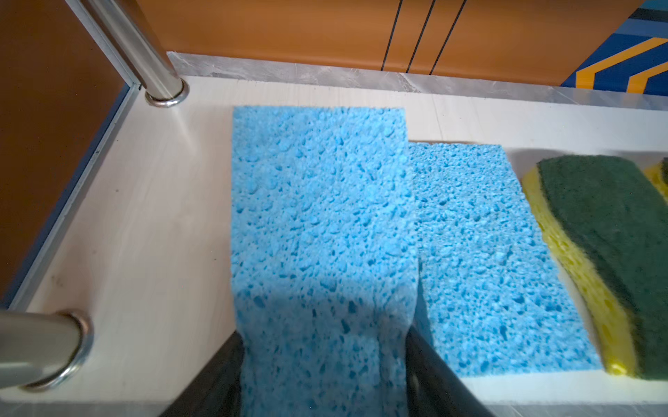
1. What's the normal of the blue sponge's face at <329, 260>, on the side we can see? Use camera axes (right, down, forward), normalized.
[0.05, -0.19, -0.98]
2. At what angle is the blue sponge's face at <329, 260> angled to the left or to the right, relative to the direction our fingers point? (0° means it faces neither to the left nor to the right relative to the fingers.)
1° right
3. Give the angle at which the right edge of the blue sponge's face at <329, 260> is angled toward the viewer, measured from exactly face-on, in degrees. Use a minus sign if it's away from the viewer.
-2
